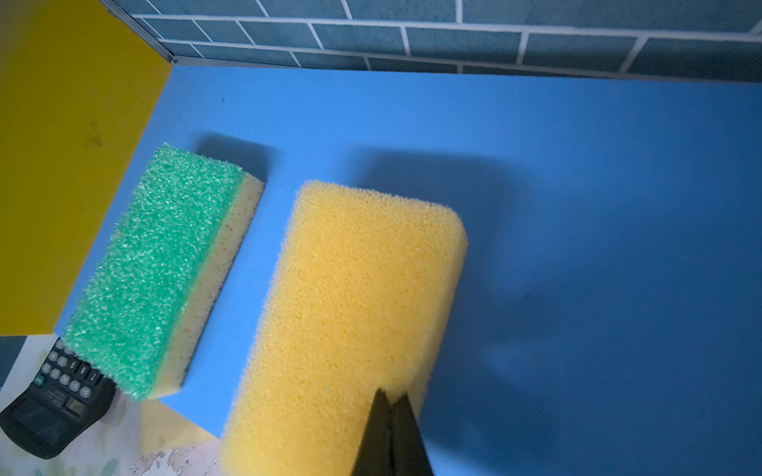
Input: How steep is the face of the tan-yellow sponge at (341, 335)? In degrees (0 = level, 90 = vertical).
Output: 4°
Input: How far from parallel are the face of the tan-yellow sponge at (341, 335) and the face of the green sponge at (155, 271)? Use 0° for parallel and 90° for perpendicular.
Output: 4°
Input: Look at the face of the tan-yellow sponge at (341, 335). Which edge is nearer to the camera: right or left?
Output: the right edge
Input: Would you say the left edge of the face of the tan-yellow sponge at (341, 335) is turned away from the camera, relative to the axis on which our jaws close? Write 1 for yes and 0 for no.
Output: 1
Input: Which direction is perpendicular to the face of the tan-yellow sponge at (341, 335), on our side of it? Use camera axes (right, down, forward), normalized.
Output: [-0.22, -0.28, -0.93]
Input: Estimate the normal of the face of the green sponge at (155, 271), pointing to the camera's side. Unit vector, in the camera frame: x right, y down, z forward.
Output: [-0.28, -0.26, -0.92]
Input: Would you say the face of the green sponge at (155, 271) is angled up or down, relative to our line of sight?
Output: up
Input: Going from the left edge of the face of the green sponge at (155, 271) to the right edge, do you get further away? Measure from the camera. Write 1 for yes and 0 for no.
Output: 0
